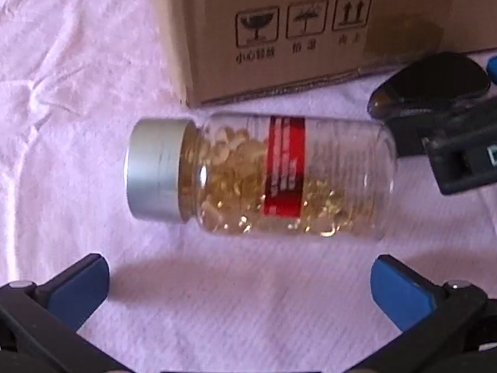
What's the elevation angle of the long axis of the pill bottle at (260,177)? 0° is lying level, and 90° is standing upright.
1°

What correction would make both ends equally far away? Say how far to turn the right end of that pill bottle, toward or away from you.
0°

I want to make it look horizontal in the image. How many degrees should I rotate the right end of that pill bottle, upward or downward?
Turn it upward by 2°

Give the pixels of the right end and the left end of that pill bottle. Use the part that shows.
(395,182) and (124,171)

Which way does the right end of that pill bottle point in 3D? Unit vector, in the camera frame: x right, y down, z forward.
[1.00, 0.04, -0.03]

